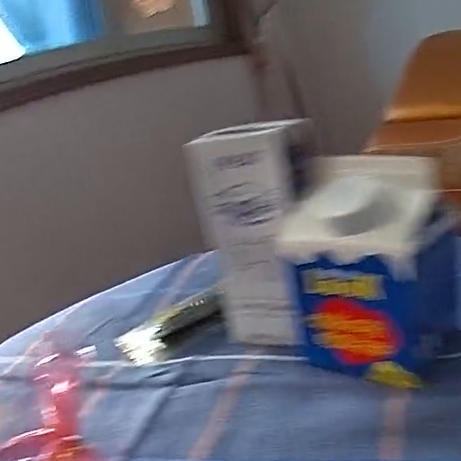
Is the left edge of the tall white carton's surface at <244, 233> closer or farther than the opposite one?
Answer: Farther
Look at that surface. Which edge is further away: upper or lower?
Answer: Lower
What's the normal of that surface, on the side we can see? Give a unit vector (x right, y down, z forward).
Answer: [-0.52, 0.31, -0.80]
